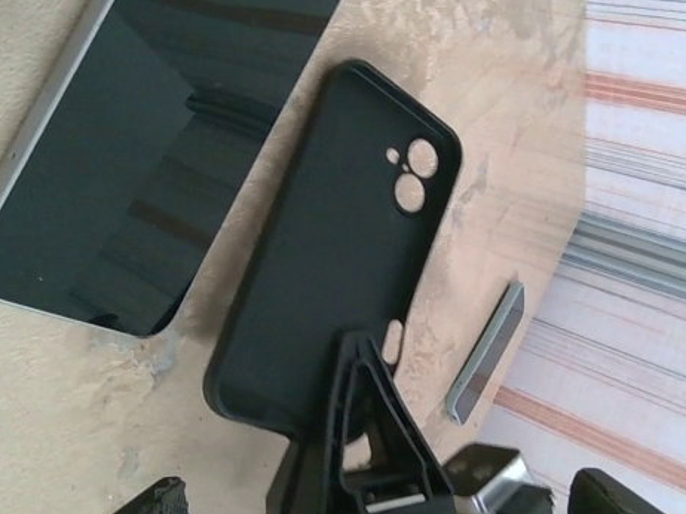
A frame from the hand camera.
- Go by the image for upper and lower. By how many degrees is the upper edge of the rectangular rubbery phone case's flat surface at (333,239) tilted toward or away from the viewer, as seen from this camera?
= Toward by 2 degrees.
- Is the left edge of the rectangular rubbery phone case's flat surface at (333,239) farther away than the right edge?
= No.
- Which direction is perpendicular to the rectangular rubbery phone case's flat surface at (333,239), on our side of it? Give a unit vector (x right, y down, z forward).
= (0.61, 0.06, -0.79)
